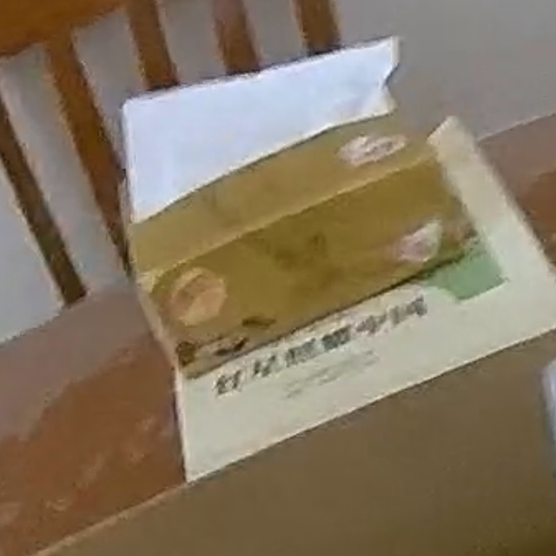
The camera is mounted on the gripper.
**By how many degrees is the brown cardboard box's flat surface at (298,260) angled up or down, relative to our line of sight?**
21° down

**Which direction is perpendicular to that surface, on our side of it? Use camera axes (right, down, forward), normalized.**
[0.16, 0.37, -0.92]

